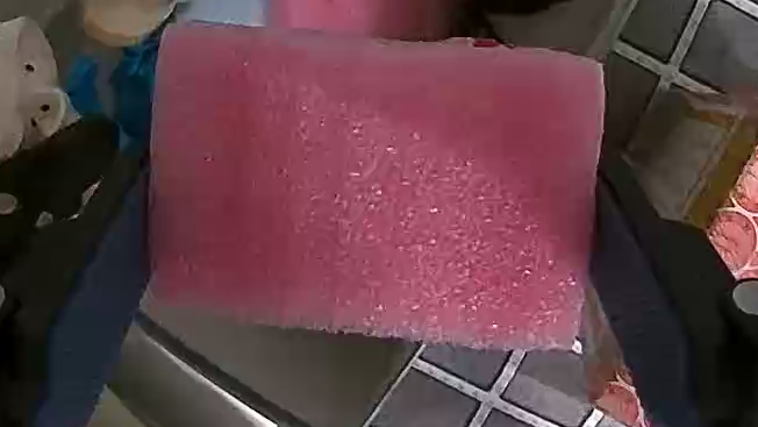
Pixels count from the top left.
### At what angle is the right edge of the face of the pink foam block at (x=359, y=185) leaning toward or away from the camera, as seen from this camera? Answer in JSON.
{"direction": "toward", "degrees": 6}

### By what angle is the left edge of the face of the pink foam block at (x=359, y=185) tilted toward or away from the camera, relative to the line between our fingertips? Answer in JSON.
{"direction": "away", "degrees": 6}

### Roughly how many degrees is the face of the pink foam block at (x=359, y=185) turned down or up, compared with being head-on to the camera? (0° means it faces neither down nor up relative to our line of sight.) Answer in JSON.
{"direction": "down", "degrees": 6}

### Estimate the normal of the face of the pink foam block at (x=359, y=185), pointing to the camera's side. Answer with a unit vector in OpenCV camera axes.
x=-0.08, y=0.14, z=-0.99

